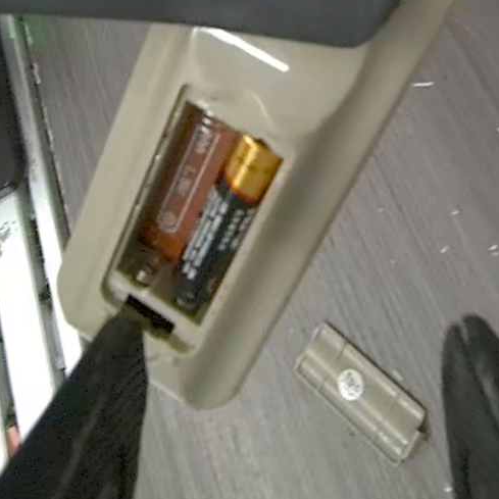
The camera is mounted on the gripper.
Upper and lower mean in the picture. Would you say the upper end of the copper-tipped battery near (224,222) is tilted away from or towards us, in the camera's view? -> Towards us.
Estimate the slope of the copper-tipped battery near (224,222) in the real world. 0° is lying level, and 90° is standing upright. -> 37°.
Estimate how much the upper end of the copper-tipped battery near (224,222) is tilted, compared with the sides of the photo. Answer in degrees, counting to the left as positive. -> -24
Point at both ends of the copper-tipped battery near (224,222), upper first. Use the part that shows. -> (261,141) and (184,310)
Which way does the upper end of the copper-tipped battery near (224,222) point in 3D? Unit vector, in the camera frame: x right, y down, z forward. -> (0.34, -0.63, -0.69)
